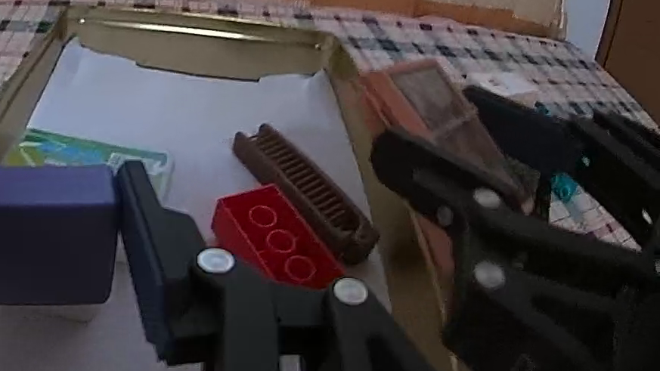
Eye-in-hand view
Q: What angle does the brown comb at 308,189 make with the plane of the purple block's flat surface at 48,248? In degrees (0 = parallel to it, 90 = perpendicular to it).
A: 73 degrees
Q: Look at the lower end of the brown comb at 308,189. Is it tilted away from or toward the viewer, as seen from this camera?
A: toward
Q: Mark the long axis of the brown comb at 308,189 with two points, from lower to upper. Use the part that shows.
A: 369,254 and 243,126
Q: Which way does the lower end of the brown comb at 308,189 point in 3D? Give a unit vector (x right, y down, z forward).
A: [0.68, 0.62, -0.40]
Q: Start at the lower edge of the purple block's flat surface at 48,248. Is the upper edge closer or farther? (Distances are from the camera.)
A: closer
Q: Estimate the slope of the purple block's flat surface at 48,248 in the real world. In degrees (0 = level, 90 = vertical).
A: 87 degrees
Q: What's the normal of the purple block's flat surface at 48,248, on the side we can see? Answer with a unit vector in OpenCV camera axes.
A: [0.47, 0.63, -0.62]
